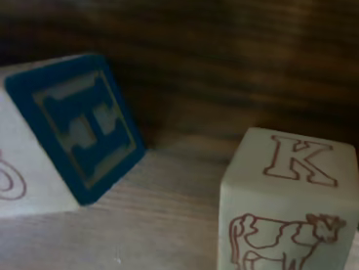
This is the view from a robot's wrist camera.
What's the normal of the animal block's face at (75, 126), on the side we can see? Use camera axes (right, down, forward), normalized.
[0.88, -0.12, -0.47]
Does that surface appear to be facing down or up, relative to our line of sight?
up
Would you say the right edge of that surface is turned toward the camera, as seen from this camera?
no
